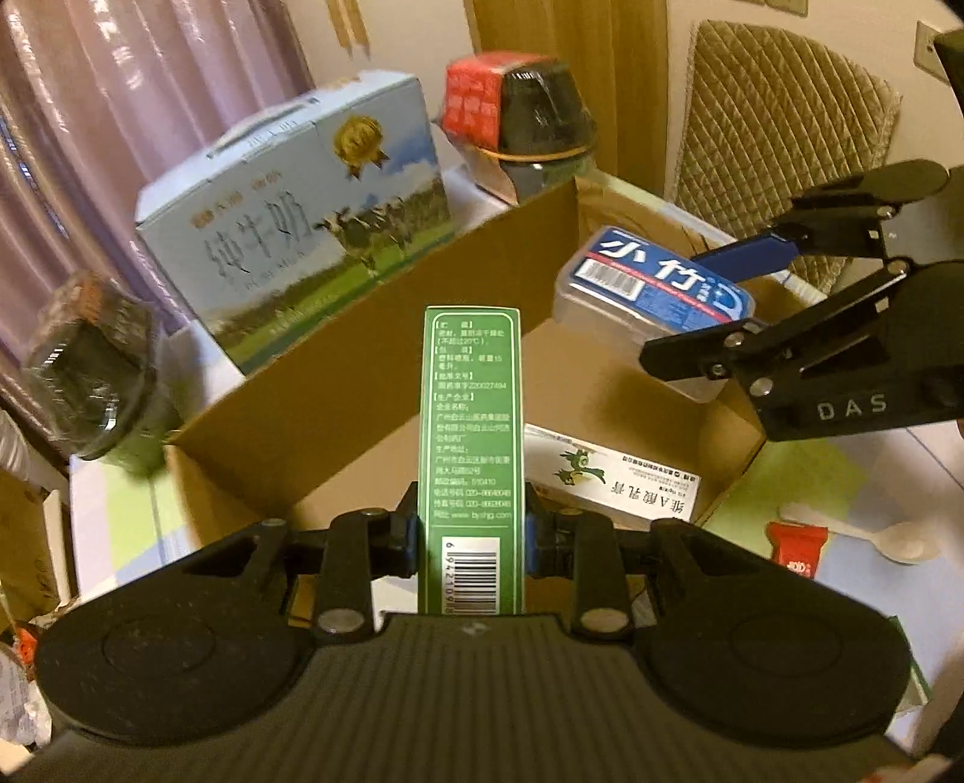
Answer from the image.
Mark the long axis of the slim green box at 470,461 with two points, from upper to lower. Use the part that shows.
471,306 and 470,614
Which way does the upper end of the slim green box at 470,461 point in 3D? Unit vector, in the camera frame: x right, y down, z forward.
(0.00, -0.97, 0.26)
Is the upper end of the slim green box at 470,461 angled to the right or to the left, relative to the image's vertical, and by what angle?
0 degrees
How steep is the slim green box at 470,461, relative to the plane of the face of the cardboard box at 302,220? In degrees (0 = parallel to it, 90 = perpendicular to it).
43 degrees
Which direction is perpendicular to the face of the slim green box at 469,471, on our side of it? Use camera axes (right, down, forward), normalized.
(0.04, -0.26, -0.97)
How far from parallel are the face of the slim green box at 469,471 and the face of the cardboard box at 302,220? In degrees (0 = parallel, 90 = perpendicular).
67 degrees
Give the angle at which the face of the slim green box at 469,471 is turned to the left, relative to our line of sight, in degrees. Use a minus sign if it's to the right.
-1
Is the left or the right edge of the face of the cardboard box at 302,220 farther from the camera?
The right edge
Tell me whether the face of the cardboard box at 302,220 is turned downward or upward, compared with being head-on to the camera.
Downward
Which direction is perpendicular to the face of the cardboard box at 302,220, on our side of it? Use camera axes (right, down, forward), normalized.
(0.64, 0.56, -0.53)
